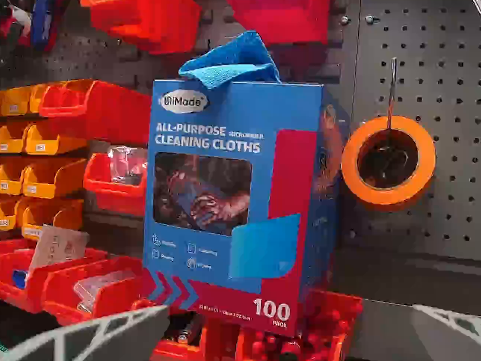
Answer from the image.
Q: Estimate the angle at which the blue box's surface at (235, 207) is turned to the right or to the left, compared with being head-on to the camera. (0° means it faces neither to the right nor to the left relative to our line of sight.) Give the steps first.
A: Normal (right, down, forward): x=-0.41, y=0.01, z=-0.91
Result: left by 25°
